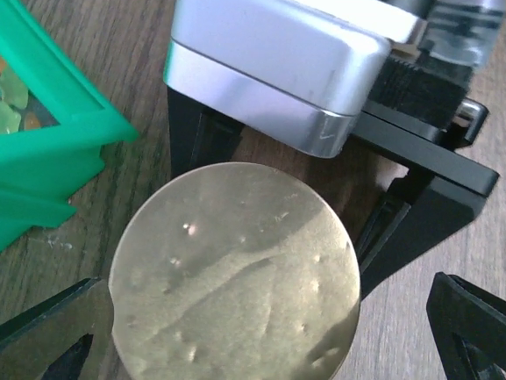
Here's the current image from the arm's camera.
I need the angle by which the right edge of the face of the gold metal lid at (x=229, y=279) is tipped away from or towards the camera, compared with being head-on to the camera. 6 degrees towards
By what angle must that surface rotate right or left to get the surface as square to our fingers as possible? turn it 1 degree left
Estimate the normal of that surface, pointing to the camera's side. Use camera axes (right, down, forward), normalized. x=-0.04, y=-0.25, z=-0.97
